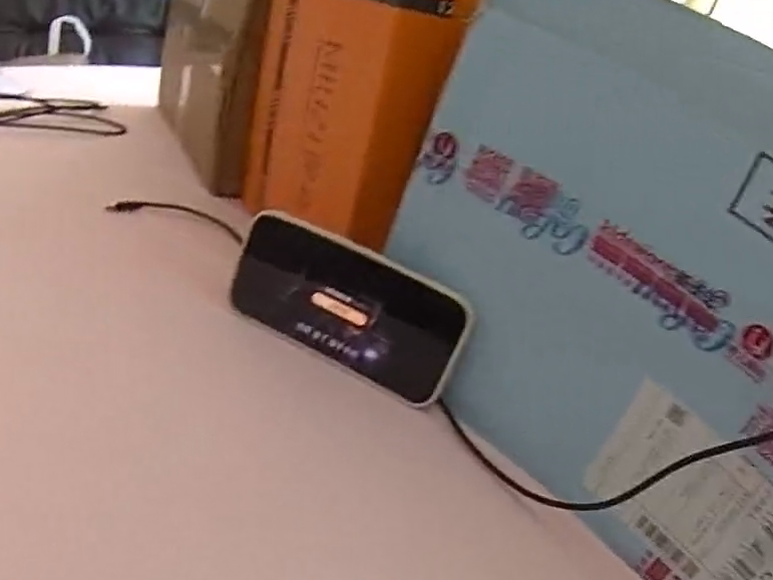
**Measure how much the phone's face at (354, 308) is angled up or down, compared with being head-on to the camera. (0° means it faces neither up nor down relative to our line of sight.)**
Down by 5 degrees

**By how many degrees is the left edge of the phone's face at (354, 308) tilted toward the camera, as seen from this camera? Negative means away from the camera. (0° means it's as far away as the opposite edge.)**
-24

